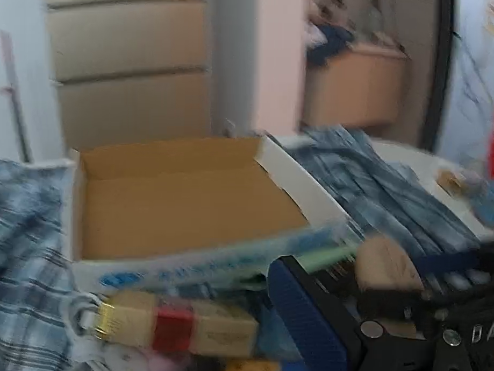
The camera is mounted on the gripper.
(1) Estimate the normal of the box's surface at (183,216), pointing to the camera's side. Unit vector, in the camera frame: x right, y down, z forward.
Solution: (0.14, -0.84, -0.52)
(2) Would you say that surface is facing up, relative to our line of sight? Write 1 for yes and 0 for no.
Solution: 1
